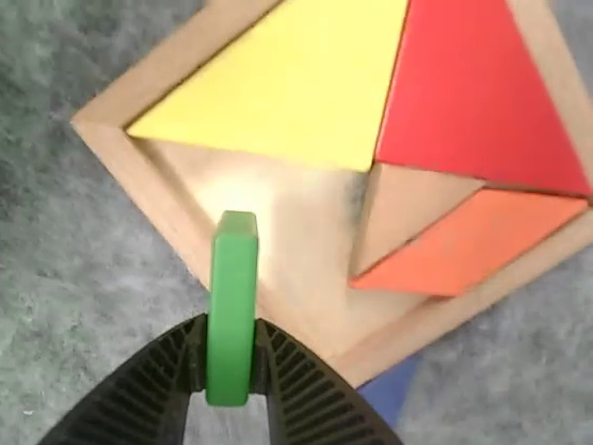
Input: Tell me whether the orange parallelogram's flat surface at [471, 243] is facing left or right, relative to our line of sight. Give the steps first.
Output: Normal (right, down, forward): x=0.16, y=0.28, z=-0.95
Result: Right.
